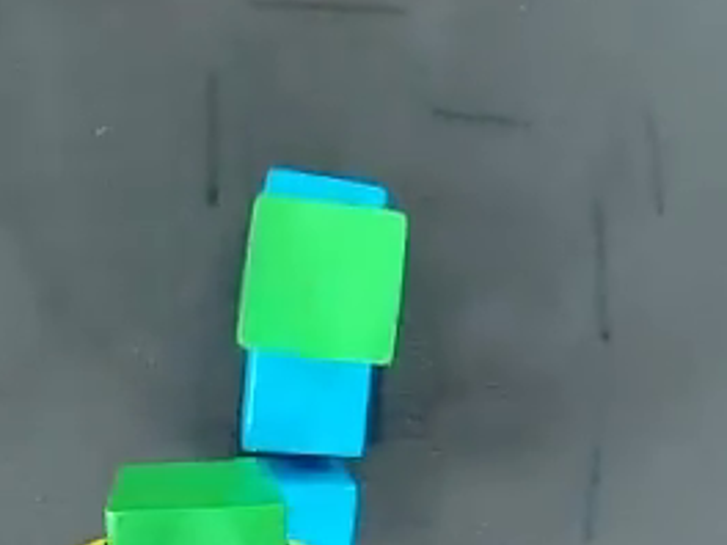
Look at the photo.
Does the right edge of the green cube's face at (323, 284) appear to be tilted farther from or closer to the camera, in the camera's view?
Farther
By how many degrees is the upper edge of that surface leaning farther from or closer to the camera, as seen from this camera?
Farther by 3°
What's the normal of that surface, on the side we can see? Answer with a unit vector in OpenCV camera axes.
[0.21, -0.06, -0.98]
